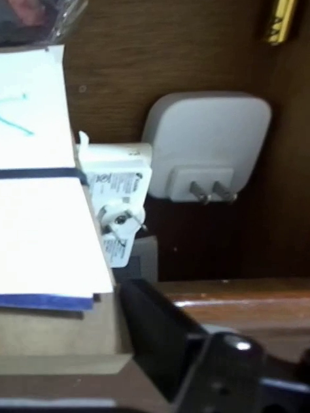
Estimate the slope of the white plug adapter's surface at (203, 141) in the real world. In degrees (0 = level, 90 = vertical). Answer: 2 degrees
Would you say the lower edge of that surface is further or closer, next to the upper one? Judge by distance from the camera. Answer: further
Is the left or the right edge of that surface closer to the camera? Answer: the left edge
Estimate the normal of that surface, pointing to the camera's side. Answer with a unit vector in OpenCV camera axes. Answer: x=0.41, y=0.34, z=-0.85
